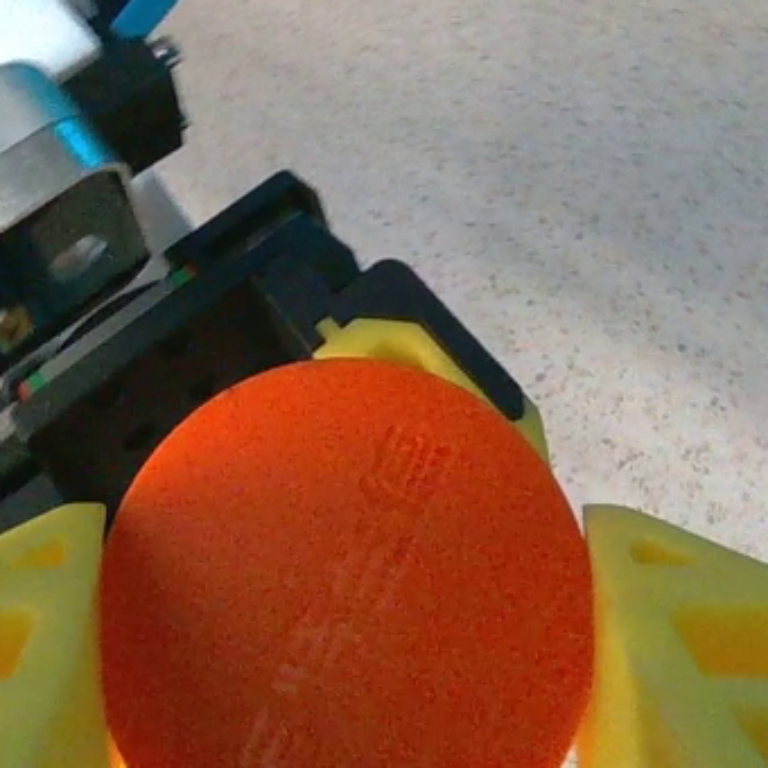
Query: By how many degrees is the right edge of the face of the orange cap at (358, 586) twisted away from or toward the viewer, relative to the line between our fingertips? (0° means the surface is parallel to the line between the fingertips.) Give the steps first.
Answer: Normal (right, down, forward): x=0.05, y=-0.29, z=-0.95
Line between the fingertips: x=1.00, y=-0.01, z=0.04
Result: 1° away.
